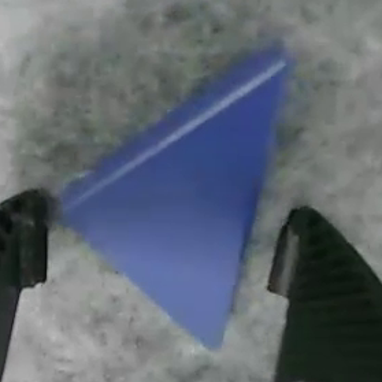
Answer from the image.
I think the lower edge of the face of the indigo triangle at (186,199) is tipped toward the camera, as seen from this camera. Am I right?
nope

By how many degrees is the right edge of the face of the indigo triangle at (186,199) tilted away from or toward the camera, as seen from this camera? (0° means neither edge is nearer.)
7° away

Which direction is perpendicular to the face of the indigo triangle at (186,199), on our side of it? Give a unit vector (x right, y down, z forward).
(0.10, 0.63, -0.77)

